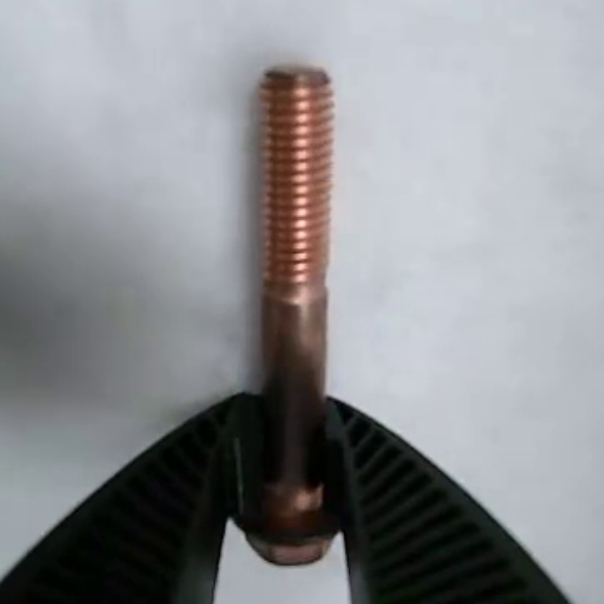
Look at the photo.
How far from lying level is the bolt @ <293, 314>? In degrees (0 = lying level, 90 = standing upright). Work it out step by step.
Ends: upper <295, 67>; lower <291, 564>
Axis, lower to upper (right, down, forward): [0.01, -0.91, -0.42]
Up: [-0.01, 0.47, -0.88]
Result: 4 deg
